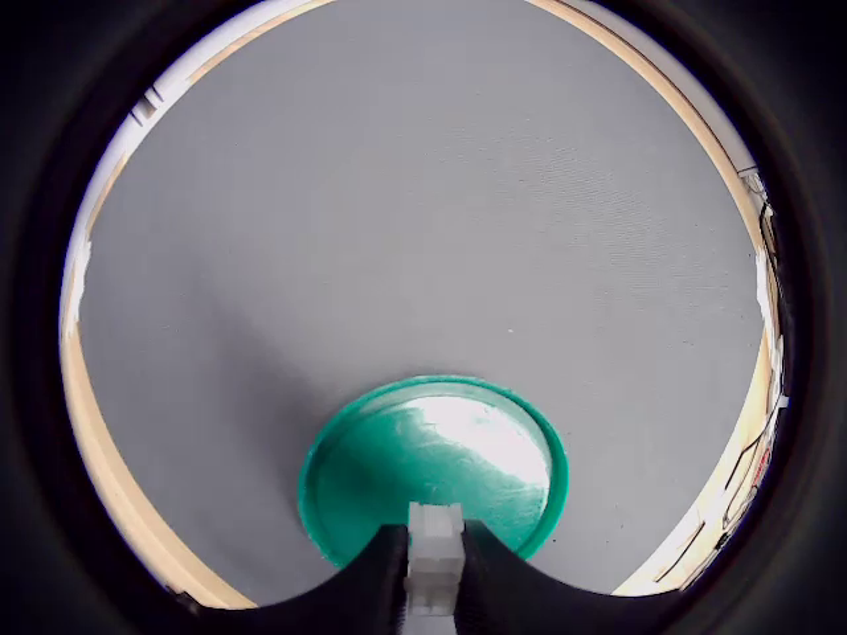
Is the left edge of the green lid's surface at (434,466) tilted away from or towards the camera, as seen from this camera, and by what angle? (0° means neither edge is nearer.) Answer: 6° towards
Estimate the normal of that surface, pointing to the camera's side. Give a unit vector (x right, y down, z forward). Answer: (0.07, -0.06, -1.00)
